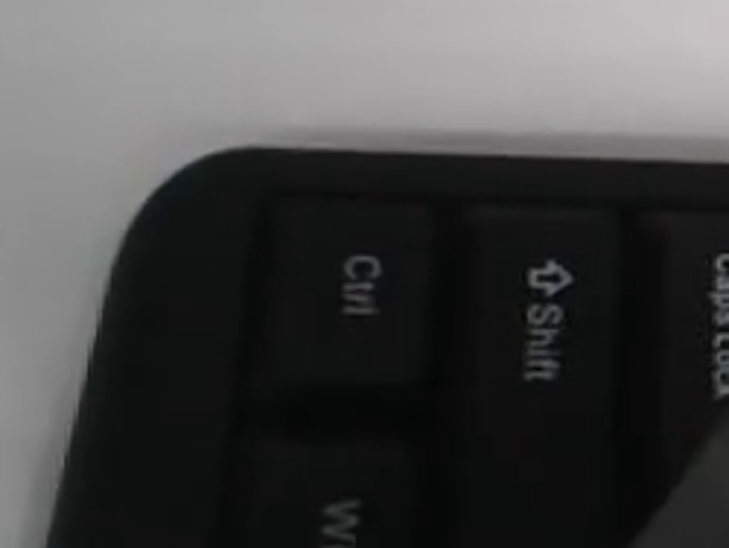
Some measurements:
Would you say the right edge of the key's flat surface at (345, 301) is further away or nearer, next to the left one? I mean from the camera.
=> Nearer.
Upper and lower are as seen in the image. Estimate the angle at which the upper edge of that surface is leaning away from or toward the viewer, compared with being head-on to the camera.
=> Away from the viewer by 18°.
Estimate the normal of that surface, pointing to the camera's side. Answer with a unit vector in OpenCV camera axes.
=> x=-0.24, y=-0.32, z=-0.92
